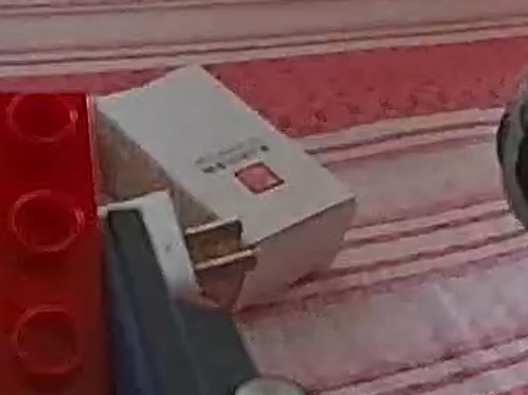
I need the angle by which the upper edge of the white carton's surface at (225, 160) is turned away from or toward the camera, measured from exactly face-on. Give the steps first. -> Normal (right, down, forward): x=0.16, y=-0.77, z=-0.62
Result: 53° away.
